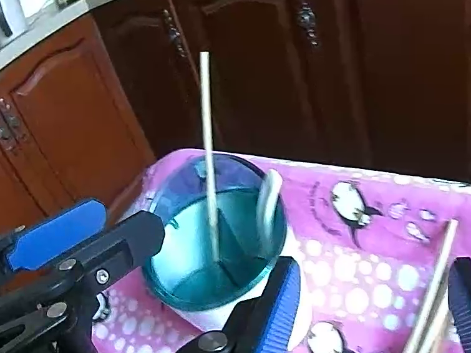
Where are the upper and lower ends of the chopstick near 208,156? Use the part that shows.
206,50 and 218,262
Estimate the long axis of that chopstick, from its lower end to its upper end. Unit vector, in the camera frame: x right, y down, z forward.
x=-0.06, y=-0.98, z=-0.20
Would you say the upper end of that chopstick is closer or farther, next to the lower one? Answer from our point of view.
closer
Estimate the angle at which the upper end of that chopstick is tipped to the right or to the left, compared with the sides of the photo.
3 degrees to the left
